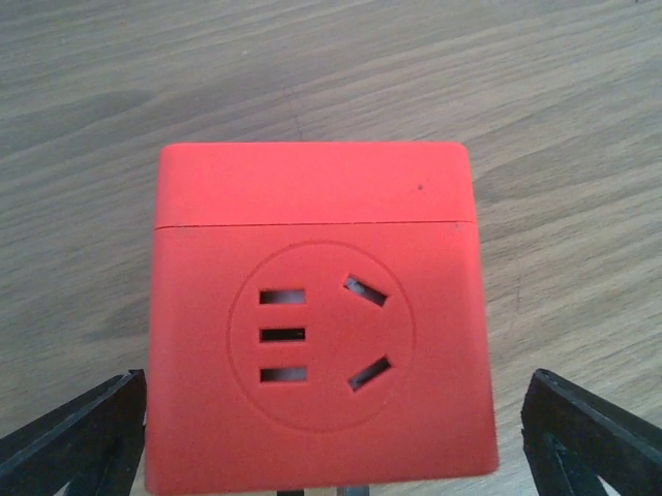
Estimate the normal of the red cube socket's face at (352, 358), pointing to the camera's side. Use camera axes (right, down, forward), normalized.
(0.07, -0.17, -0.98)
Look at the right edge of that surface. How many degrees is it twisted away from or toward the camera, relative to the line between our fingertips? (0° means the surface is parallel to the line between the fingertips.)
away from the camera by 4 deg
